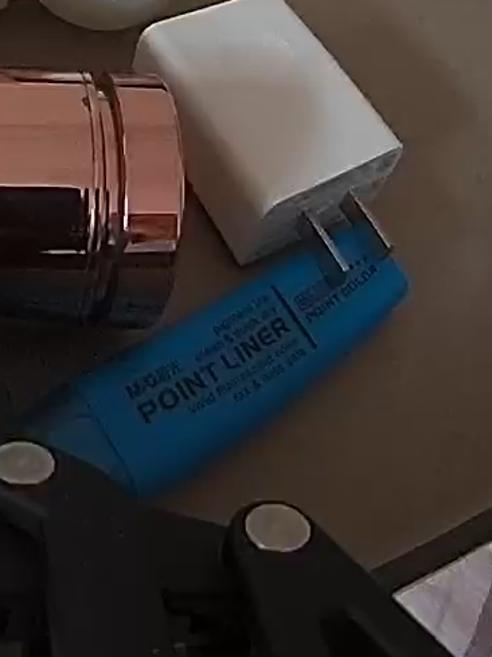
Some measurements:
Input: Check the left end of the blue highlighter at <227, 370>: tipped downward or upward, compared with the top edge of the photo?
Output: Down.
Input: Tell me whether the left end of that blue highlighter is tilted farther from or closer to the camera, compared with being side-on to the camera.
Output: Closer.
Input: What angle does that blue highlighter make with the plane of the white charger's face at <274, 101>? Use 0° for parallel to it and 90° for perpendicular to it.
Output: 6°.
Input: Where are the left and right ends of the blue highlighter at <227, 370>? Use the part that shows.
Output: <53, 477> and <390, 249>
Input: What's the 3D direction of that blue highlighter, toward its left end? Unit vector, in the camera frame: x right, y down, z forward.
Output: [-0.71, 0.45, -0.54]
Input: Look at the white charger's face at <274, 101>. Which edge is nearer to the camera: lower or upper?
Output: Lower.
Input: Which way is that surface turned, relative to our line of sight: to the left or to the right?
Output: Right.
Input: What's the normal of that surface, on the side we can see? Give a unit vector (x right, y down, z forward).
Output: [0.28, -0.39, -0.88]
